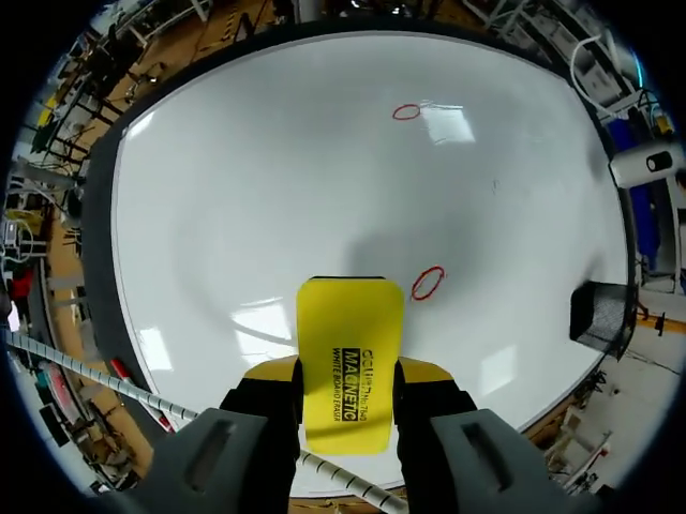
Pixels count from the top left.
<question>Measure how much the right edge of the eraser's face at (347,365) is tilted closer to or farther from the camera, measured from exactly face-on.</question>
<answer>Closer to the camera by 1°.</answer>
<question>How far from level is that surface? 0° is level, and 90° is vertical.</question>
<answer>4°.</answer>
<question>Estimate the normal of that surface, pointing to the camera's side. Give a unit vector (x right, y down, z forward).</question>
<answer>(-0.04, -0.08, -1.00)</answer>
